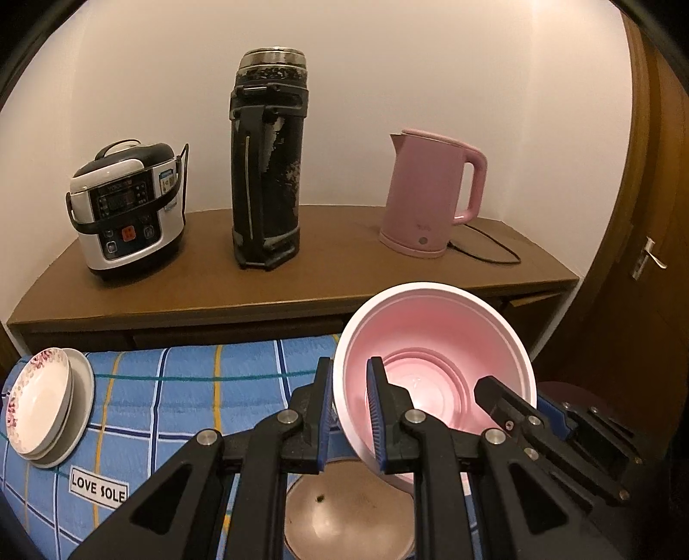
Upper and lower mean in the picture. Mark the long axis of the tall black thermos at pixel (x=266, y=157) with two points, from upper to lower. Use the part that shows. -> (x=279, y=47) and (x=266, y=270)
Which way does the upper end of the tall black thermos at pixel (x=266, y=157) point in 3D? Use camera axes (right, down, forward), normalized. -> (0.12, -0.85, -0.52)
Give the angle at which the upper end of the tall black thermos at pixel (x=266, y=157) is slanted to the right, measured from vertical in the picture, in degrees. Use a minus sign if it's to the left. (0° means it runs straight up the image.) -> 3
